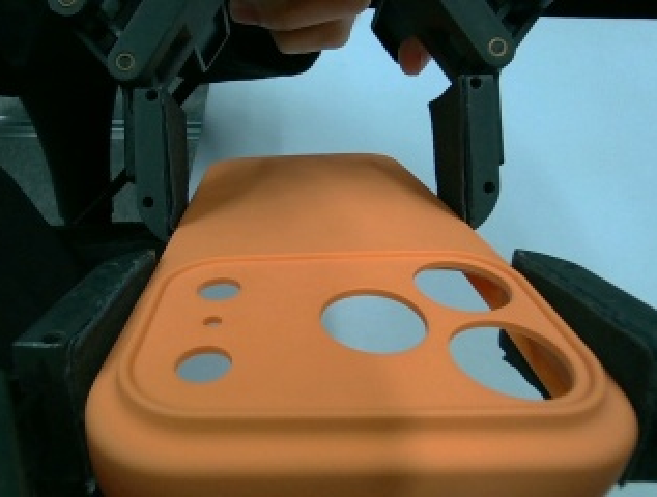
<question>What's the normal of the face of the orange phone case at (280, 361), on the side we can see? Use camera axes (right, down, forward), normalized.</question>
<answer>(0.04, -0.87, -0.49)</answer>
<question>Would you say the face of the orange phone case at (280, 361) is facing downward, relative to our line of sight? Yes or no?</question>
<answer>No</answer>
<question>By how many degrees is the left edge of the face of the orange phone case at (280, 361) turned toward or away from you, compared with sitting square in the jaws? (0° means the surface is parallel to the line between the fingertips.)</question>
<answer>0 degrees</answer>
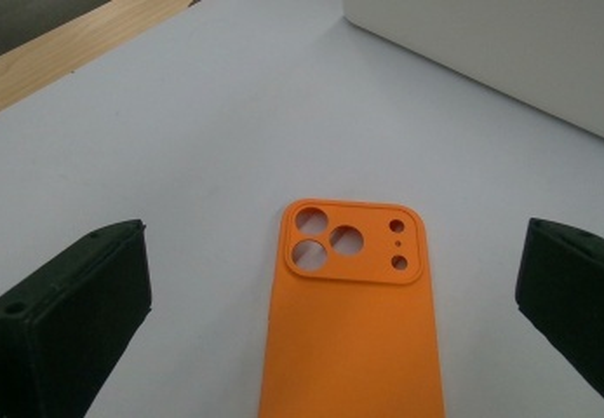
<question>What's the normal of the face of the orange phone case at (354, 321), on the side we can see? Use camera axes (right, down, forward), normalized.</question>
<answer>(0.01, -0.50, -0.87)</answer>
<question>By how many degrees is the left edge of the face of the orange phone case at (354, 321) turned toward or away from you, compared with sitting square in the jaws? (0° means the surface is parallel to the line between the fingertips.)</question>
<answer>0 degrees</answer>
